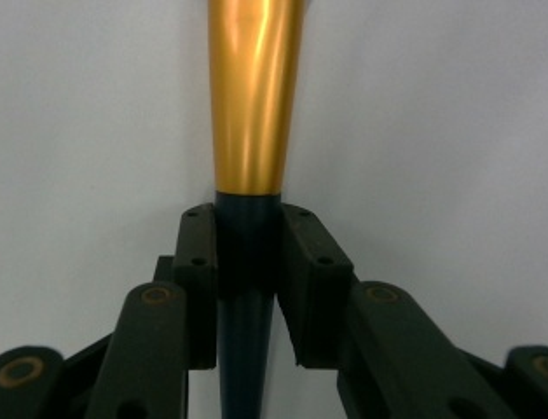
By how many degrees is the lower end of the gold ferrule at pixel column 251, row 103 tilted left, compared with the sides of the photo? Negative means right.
1

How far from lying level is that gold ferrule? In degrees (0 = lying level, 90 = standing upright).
5 degrees.

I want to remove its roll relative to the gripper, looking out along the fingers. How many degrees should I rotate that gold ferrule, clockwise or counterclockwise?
0 degrees.

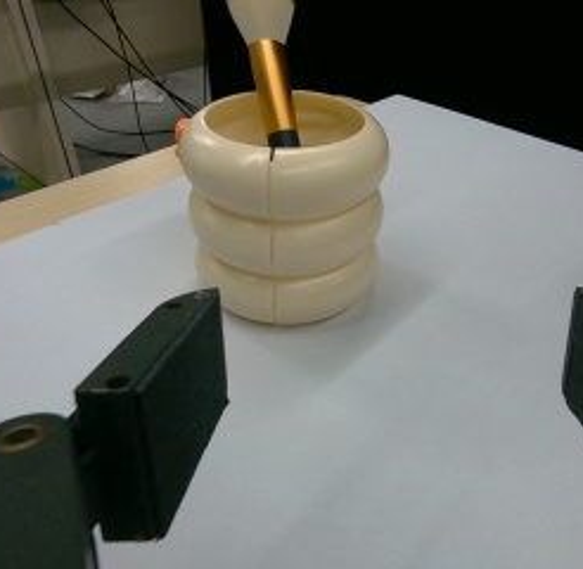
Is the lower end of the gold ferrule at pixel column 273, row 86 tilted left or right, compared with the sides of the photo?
Right.

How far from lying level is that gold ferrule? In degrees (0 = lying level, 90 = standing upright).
48 degrees.

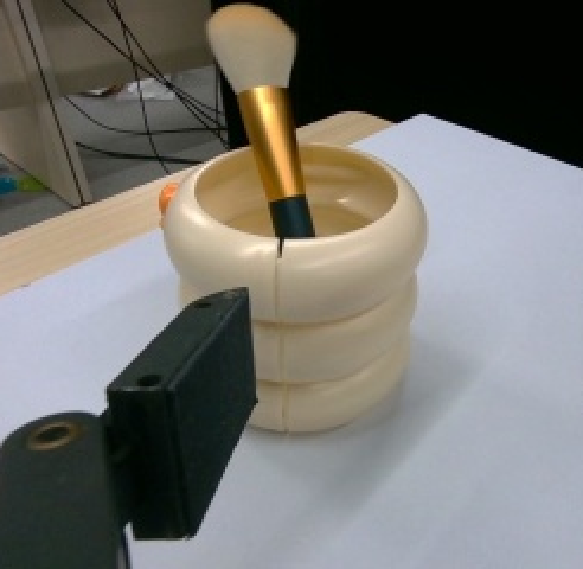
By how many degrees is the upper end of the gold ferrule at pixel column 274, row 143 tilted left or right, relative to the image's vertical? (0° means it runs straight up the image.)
Left by 13 degrees.

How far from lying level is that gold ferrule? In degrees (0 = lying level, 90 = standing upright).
56 degrees.

